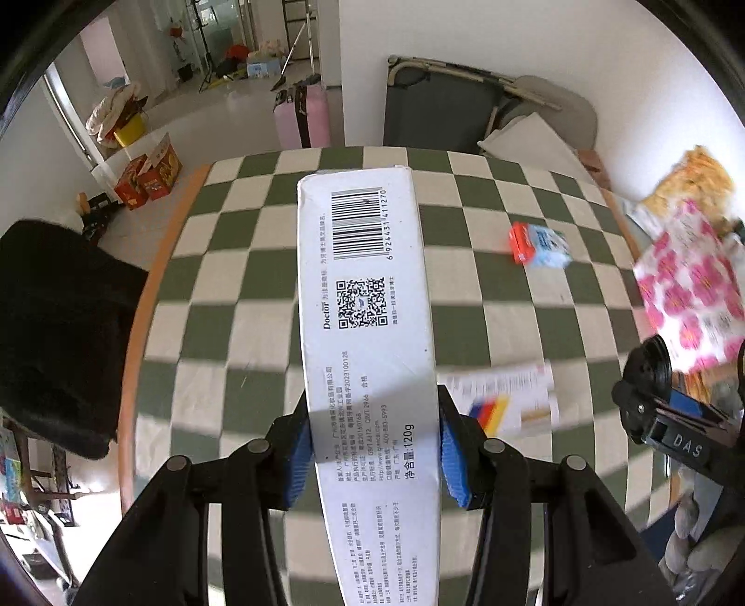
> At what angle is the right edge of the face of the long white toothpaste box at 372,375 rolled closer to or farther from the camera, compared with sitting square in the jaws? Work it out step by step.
Normal (right, down, forward): x=-0.03, y=-0.16, z=-0.99
Line between the fingertips: x=1.00, y=0.01, z=0.01
Result: Closer by 2°
